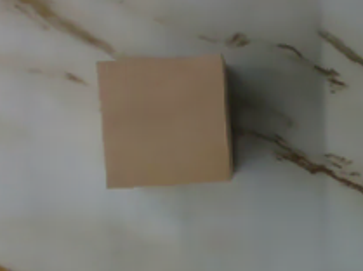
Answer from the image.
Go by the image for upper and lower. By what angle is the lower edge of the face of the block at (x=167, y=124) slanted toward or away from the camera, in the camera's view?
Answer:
Away by 1 degree.
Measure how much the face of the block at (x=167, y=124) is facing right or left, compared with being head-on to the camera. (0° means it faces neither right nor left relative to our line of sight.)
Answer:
Left by 6 degrees.
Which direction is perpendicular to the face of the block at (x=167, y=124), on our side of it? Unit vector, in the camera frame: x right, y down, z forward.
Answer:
[-0.08, 0.04, -1.00]
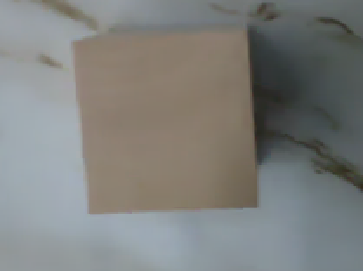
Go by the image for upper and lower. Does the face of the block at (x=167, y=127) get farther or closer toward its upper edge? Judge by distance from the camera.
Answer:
Closer.
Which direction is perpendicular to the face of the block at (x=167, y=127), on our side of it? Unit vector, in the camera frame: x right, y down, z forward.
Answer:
[-0.08, 0.20, -0.98]
